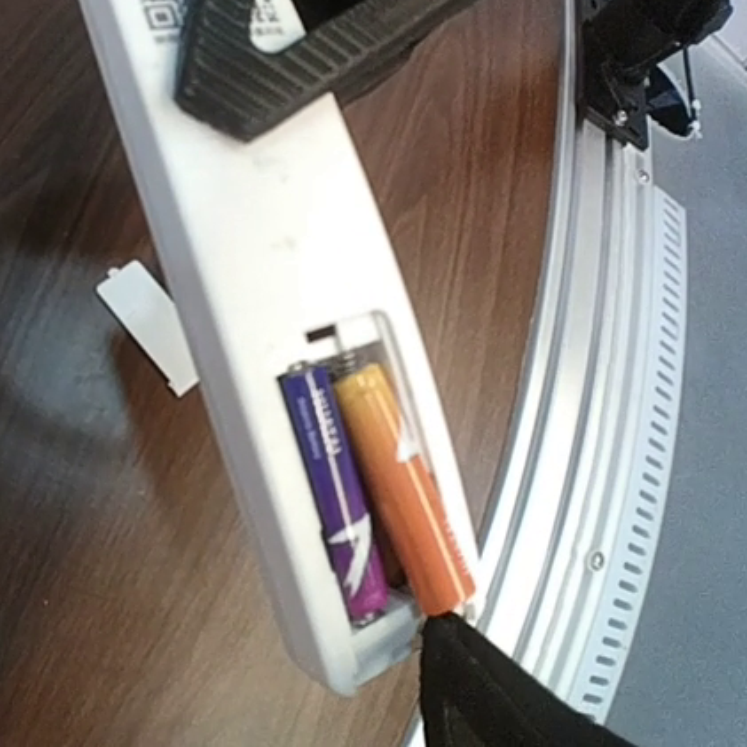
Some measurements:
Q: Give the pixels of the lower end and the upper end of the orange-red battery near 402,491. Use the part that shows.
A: 450,611 and 350,373
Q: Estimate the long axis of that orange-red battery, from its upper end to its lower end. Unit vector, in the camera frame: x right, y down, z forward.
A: [0.42, 0.91, 0.04]
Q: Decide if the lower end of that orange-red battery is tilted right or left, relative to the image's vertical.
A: right
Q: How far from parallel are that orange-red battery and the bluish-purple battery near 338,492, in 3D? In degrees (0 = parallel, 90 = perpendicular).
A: 8°
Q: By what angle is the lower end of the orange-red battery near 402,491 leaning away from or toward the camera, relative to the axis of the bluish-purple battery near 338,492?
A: 3° toward
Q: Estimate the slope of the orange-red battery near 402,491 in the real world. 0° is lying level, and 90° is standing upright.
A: 4°
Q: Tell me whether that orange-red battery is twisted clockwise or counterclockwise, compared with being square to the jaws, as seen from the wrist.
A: counterclockwise
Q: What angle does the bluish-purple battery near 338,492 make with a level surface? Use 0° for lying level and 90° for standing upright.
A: 10°
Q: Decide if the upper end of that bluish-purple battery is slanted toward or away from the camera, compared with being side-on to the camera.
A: toward
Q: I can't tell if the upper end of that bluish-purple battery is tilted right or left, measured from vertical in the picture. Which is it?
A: left
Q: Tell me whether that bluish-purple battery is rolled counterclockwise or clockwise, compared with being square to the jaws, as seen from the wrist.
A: counterclockwise
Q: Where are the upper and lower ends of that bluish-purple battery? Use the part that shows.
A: 299,366 and 374,620
